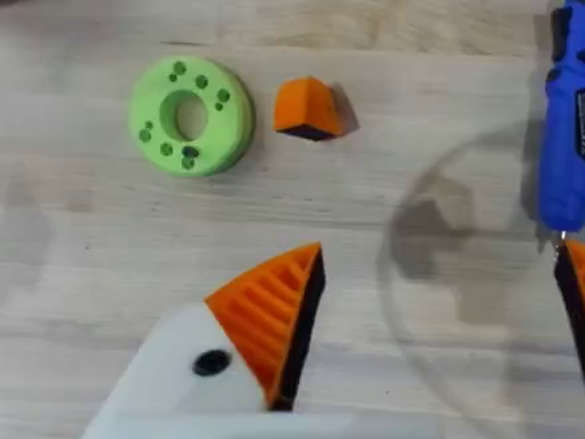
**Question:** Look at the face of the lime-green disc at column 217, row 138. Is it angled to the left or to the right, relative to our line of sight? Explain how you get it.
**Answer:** Normal (right, down, forward): (-0.35, 0.08, -0.93)
Result: Left

